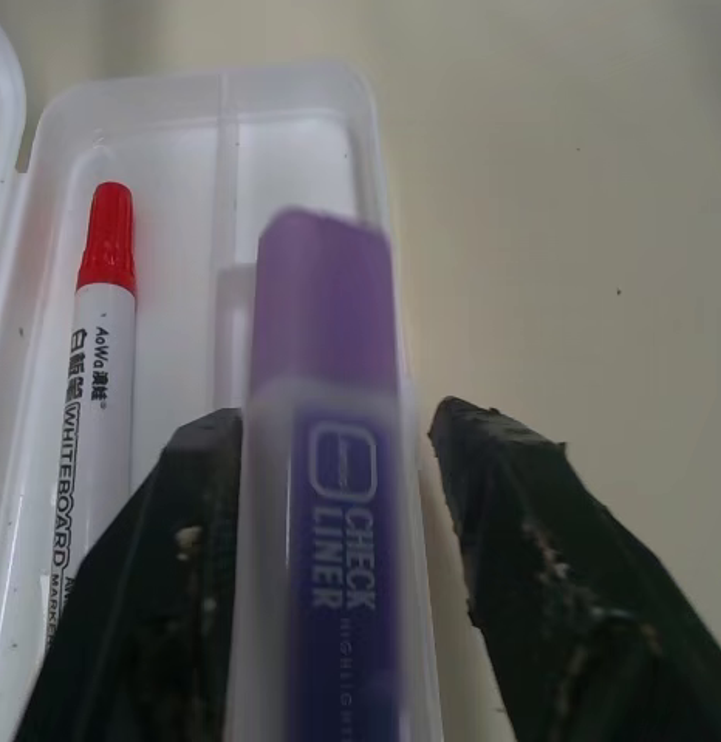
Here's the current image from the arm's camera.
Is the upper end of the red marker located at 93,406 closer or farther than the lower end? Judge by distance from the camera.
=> Farther
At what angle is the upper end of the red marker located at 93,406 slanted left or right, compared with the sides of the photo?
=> Right by 7 degrees
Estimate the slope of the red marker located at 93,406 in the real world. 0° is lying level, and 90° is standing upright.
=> 1 degree
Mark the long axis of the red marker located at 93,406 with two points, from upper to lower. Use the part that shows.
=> 120,183 and 66,641
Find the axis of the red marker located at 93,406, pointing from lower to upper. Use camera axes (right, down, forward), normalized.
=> [-0.07, -0.91, 0.42]
